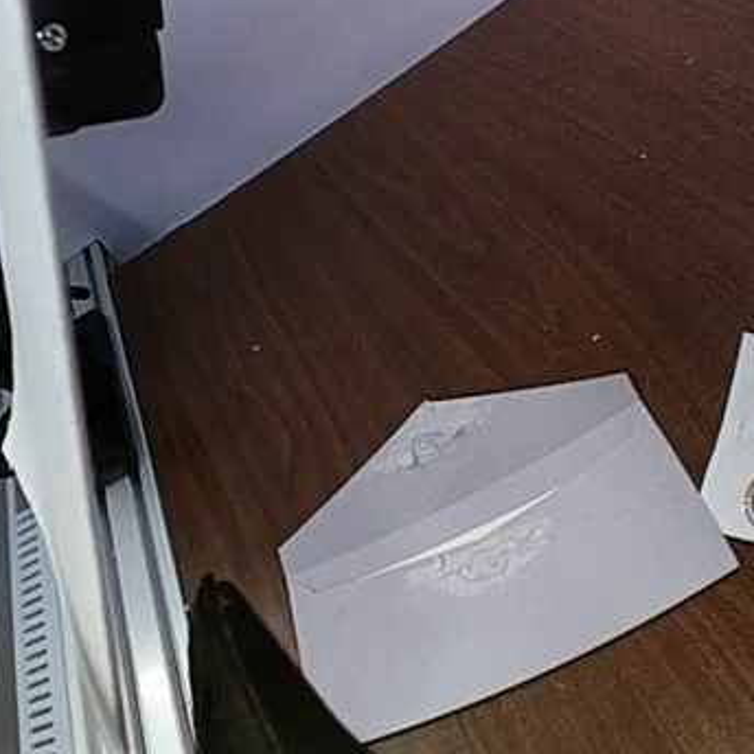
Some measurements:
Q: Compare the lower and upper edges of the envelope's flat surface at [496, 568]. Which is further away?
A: Upper.
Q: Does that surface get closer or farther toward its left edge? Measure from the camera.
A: Farther.
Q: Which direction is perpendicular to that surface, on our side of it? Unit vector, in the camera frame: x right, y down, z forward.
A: x=-0.33, y=-0.56, z=-0.76
